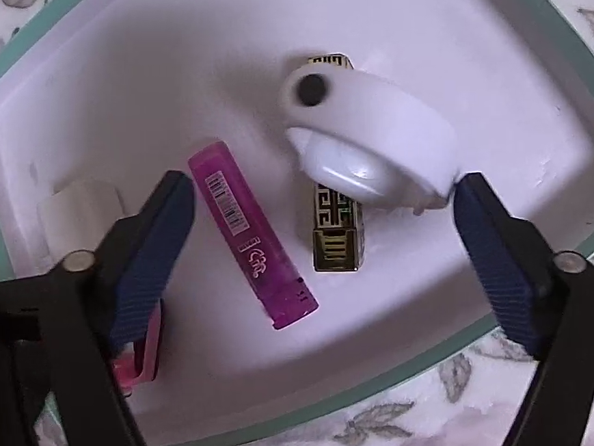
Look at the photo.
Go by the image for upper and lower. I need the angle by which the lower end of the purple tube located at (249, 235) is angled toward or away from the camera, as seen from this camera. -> Toward by 7 deg.
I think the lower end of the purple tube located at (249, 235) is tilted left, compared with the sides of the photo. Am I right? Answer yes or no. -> No.
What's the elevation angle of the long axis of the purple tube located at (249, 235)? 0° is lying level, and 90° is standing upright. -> 1 deg.
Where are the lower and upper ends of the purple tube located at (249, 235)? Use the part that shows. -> (300, 319) and (202, 148)
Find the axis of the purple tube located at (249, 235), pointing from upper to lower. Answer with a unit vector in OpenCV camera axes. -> x=0.50, y=0.86, z=-0.08
